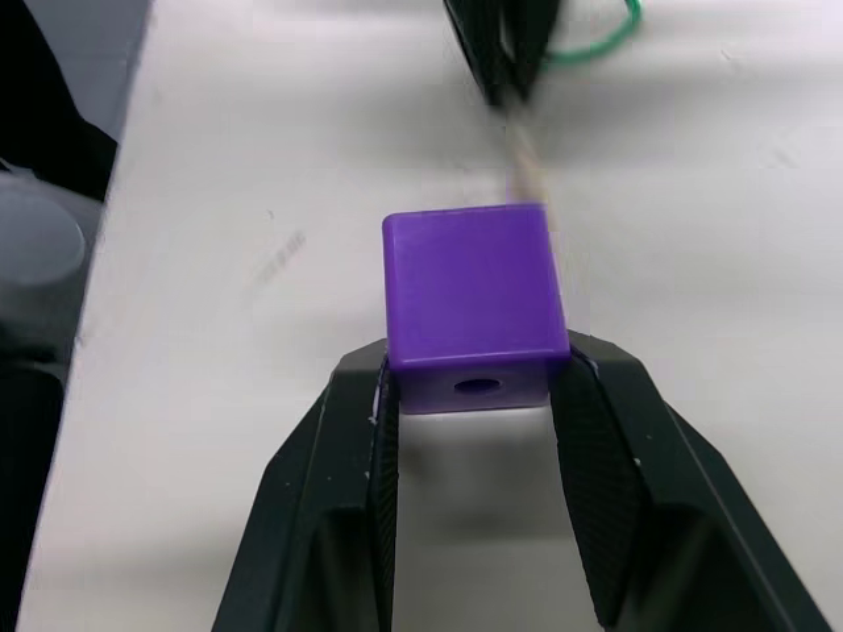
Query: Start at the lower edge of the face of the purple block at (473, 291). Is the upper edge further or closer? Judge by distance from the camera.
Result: further
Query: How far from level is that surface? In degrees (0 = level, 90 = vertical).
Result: 4 deg
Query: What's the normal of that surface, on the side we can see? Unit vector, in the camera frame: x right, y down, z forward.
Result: x=-0.05, y=-0.41, z=-0.91
